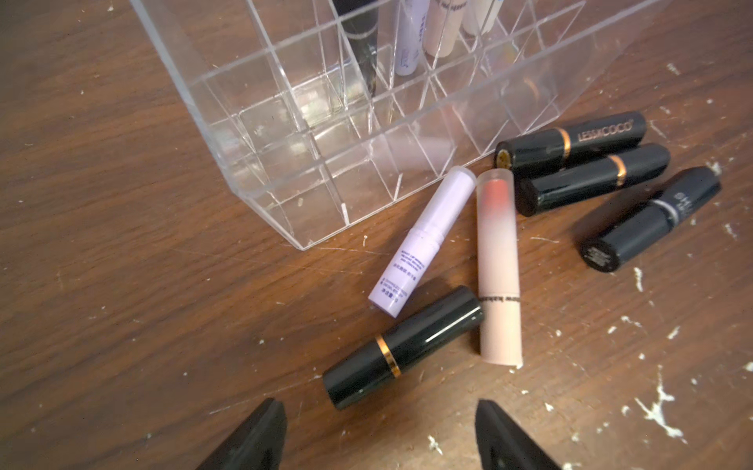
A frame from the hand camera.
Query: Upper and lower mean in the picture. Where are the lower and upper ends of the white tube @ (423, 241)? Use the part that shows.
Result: (381, 309) and (467, 169)
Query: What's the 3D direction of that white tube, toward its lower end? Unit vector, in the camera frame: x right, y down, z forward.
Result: (-0.56, 0.79, -0.27)
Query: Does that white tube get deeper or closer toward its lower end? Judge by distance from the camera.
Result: Closer
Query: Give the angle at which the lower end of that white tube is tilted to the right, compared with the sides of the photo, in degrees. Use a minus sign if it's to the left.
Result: -31
